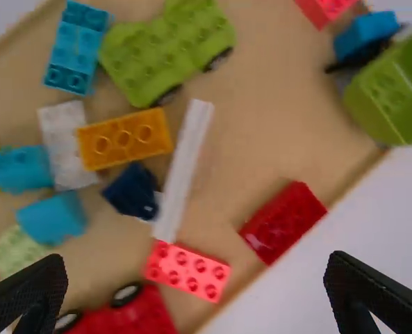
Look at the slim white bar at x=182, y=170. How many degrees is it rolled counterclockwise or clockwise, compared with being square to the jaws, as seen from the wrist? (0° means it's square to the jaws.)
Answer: 17 degrees clockwise
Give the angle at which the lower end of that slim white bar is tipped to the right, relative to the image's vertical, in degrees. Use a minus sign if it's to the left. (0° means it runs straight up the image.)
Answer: -15
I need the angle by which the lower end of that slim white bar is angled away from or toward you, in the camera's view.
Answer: 3 degrees away from me
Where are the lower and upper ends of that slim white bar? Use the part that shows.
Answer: x=163, y=241 and x=201, y=100
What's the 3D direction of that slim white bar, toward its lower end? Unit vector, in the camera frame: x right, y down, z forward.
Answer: [-0.26, 0.96, 0.01]
